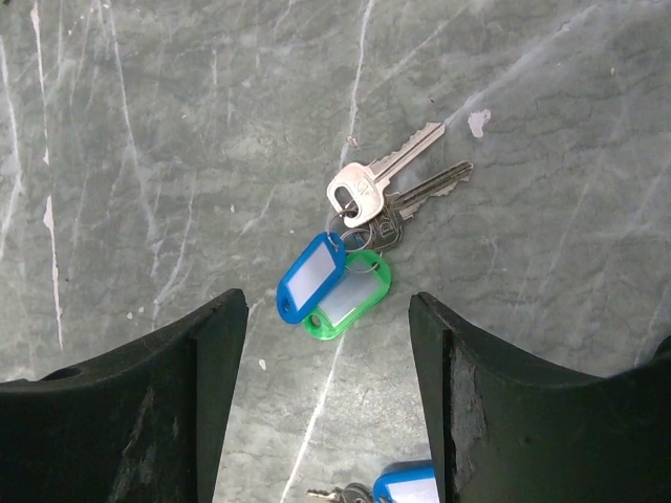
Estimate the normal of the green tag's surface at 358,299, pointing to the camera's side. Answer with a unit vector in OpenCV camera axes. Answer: [-0.37, 0.14, -0.92]
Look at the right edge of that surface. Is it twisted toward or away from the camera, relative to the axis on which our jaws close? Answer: Toward
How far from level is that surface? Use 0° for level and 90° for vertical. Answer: 5 degrees
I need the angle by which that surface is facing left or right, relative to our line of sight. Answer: Left by 20 degrees
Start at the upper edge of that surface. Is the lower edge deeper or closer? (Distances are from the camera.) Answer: Deeper
